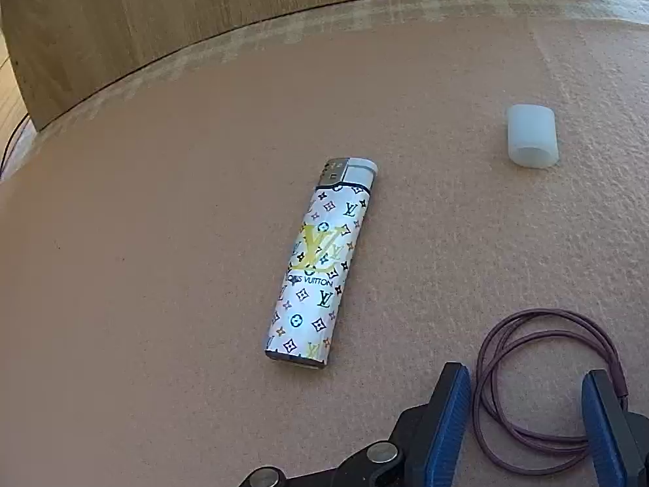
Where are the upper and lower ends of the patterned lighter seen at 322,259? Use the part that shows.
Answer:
359,156 and 294,365
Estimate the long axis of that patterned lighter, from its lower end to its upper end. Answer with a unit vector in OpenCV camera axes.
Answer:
[0.29, -0.86, 0.42]
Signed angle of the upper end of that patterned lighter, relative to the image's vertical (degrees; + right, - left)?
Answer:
17
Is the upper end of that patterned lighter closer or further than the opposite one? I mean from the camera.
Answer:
Further.
